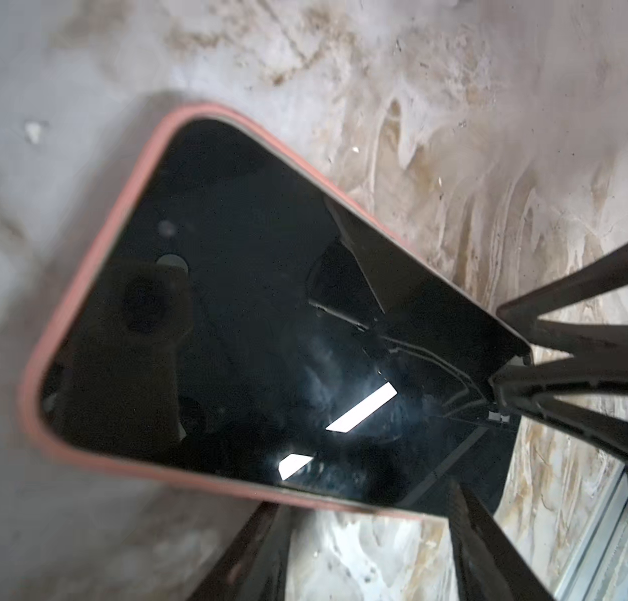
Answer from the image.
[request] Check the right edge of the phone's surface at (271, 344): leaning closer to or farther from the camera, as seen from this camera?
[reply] farther
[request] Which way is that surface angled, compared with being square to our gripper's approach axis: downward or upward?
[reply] up
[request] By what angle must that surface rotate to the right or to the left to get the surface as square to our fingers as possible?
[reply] turn it left by 37 degrees
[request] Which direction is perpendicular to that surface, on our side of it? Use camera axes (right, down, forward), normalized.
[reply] x=0.44, y=0.02, z=-0.90
